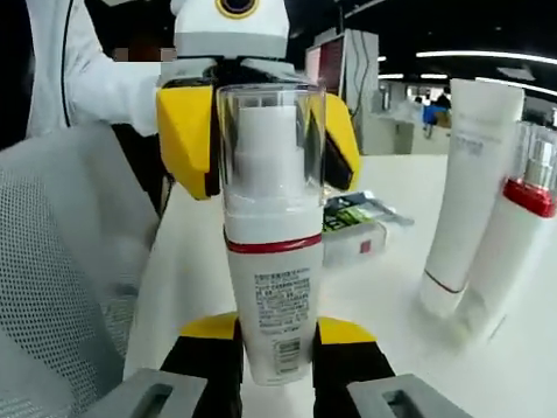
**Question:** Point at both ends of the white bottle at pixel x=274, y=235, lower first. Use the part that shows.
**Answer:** x=278, y=384 and x=272, y=85

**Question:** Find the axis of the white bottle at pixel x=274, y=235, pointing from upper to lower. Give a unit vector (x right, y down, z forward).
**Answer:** (0.01, 0.95, 0.30)

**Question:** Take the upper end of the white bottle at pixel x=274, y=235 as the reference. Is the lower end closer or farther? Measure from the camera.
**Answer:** Farther.

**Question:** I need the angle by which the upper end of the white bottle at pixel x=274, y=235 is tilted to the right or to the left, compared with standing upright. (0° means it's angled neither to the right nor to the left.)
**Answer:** 0°.

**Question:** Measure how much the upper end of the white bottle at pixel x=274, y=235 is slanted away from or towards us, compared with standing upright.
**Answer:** 8° away.

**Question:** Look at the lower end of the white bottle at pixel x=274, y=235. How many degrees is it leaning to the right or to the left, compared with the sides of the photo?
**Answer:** 1° right.

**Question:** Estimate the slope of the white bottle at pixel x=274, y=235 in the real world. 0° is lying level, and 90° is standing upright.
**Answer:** 82°.

